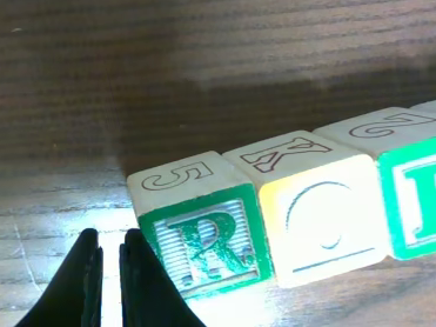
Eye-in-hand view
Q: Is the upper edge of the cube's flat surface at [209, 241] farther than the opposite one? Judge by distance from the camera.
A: No.
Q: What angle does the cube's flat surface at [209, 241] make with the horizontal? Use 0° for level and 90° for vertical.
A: 3°.
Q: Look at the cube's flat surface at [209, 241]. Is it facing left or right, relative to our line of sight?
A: Right.
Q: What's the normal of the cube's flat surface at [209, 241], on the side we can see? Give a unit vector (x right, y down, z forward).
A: [0.28, 0.24, -0.93]
